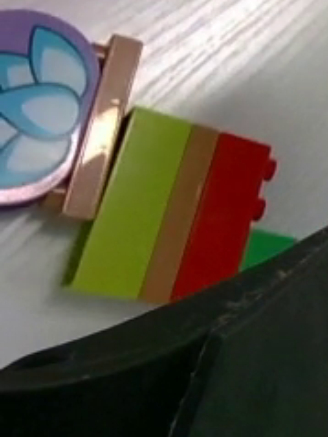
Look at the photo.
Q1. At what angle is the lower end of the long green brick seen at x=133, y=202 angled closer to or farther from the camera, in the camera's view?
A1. 7° closer

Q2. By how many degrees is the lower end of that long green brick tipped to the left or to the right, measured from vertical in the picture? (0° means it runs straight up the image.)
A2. 18° left

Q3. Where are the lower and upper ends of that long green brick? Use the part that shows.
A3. x=103, y=295 and x=162, y=114

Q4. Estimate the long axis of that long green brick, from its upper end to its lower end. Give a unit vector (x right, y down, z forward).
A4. [-0.24, 0.96, -0.11]

